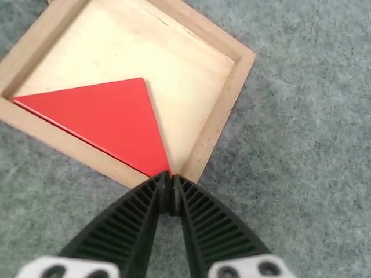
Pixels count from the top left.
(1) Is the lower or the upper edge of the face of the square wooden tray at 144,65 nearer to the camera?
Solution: lower
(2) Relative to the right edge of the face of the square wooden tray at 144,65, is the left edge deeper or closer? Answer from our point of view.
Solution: closer
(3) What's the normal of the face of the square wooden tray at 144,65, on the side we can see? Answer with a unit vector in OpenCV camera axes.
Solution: (0.30, -0.18, -0.94)
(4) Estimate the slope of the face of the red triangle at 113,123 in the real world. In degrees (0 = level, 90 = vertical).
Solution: 2°
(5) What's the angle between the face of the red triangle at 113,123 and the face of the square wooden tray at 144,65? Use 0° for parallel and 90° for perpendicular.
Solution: 2°
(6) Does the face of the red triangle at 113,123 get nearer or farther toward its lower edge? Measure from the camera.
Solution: nearer
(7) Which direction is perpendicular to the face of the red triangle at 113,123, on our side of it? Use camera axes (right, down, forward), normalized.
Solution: (0.33, -0.17, -0.93)
